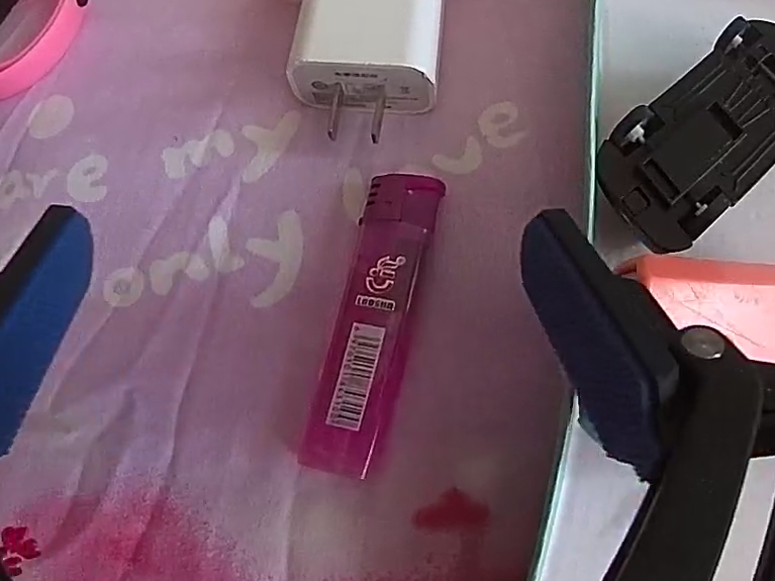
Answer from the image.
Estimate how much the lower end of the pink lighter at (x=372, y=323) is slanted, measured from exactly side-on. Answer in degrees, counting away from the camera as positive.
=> -8
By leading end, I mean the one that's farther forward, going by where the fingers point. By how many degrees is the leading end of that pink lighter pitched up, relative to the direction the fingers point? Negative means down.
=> 43
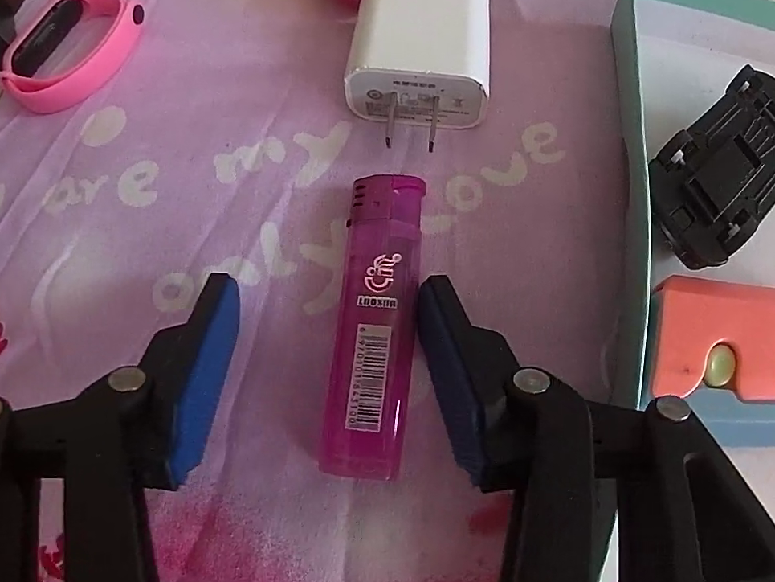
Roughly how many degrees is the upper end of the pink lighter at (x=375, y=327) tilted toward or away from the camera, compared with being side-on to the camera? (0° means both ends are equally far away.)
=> 8 degrees away.
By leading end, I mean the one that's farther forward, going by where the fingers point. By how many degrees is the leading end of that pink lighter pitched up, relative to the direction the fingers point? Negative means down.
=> 49
